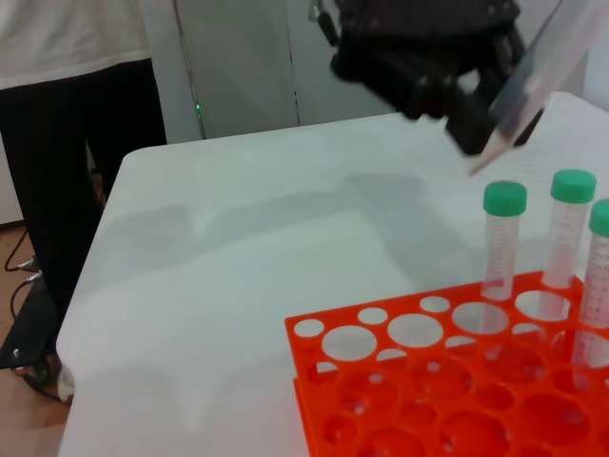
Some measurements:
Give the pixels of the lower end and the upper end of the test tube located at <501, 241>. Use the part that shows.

<495, 300> and <507, 181>

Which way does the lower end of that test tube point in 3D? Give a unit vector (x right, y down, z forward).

[0.10, 0.84, 0.53]

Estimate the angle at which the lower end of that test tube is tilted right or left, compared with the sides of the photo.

left by 6°

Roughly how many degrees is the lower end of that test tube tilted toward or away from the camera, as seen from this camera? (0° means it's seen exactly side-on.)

away from the camera by 34°

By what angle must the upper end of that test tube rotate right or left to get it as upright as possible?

turn it right by 1°

